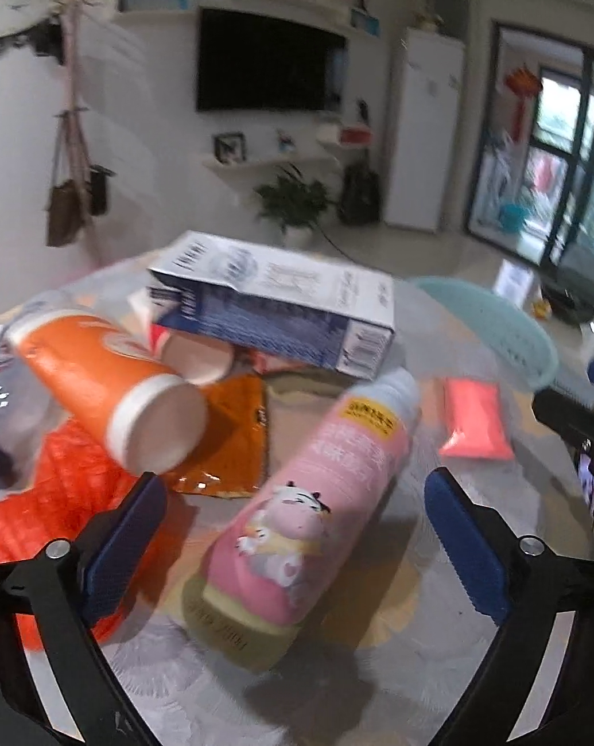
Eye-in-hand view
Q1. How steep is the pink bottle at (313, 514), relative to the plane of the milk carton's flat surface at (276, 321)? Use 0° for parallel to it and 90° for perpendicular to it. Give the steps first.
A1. Ends: upper (408, 368); lower (207, 650)
Axis, lower to upper (right, down, forward): (0.54, -0.54, 0.64)
Other normal: (-0.23, 0.64, -0.73)
Result: 70°

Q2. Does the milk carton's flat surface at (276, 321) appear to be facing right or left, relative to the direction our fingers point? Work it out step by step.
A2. Normal (right, down, forward): (-0.23, 0.64, -0.73)
Fingers: (-0.01, -0.25, 0.97)
Result: left

